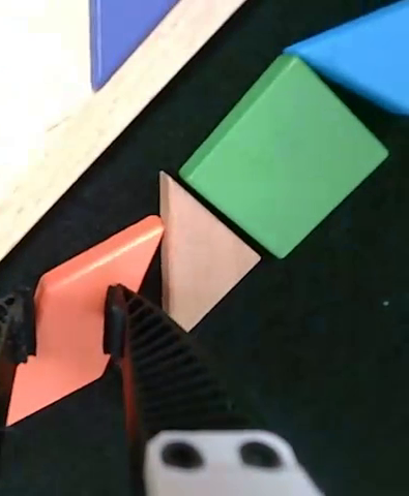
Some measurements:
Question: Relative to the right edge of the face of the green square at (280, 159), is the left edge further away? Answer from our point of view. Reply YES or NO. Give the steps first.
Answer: Normal (right, down, forward): (0.29, 0.38, -0.88)
Result: NO

